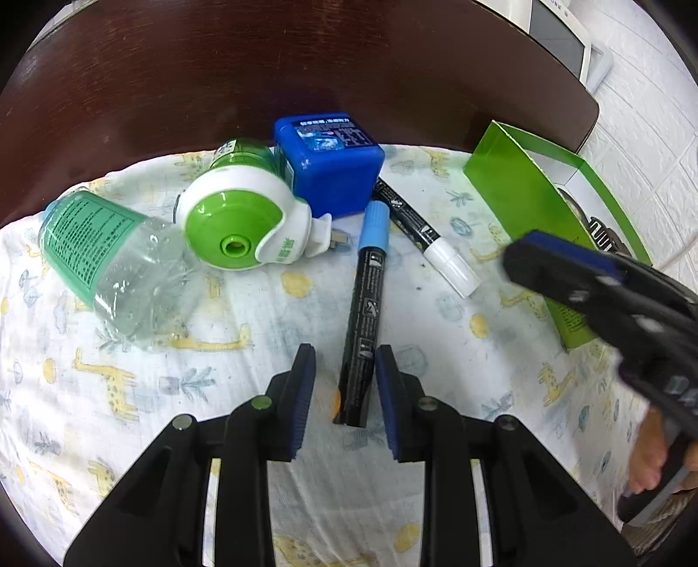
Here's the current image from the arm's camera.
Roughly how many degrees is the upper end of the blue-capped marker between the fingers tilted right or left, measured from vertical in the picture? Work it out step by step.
Ends: upper (x=377, y=200); lower (x=350, y=426)
Result: Right by 7 deg.

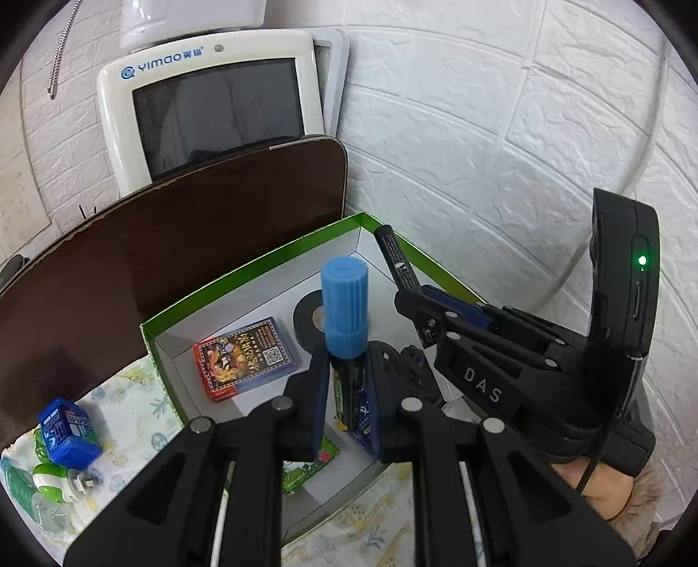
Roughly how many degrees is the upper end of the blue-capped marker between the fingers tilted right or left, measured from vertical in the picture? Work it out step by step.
Ends: upper (x=343, y=256); lower (x=349, y=430)
Result: Left by 2 deg.

